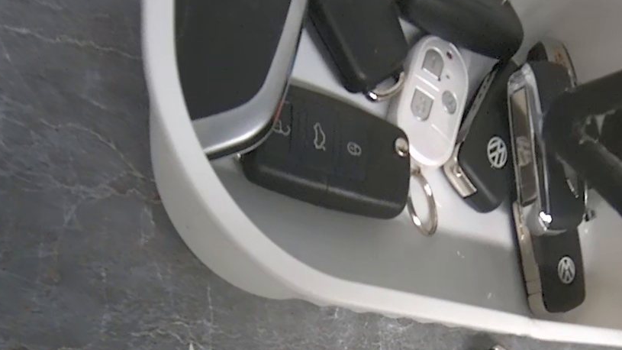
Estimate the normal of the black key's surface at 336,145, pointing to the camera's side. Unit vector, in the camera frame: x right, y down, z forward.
[0.43, -0.31, -0.85]
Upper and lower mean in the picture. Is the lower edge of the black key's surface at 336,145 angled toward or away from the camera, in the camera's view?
Toward
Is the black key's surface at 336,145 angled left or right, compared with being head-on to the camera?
Right
